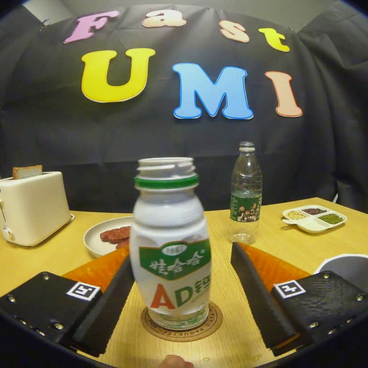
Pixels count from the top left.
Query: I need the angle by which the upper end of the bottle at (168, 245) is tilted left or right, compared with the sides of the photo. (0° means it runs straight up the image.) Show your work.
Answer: Ends: upper (166, 157); lower (174, 330)
Result: 3 degrees left.
